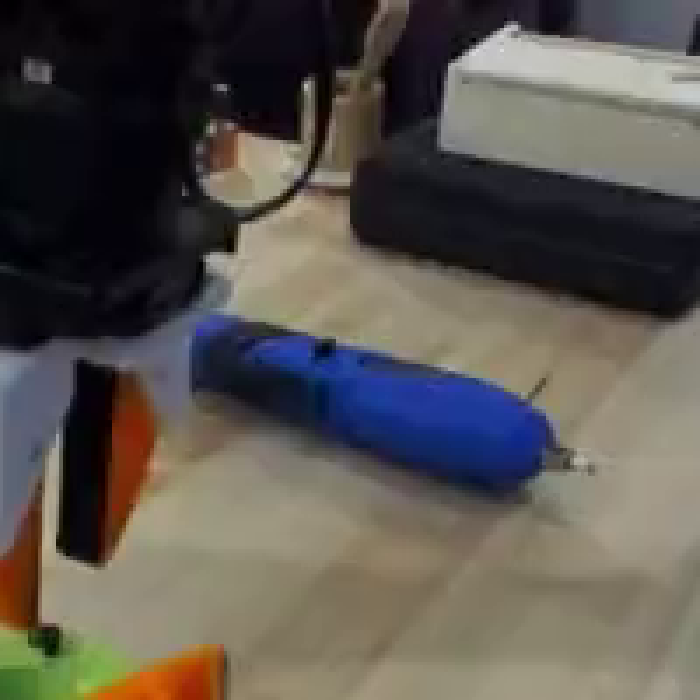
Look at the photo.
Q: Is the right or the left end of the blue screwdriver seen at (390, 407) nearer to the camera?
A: the right end
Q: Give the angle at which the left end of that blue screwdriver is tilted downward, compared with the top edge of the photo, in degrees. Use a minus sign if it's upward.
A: -18
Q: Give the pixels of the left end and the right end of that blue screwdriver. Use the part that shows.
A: (193, 342) and (591, 474)
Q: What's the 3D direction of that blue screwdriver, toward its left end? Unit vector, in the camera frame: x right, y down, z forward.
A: x=-0.84, y=-0.26, z=0.47
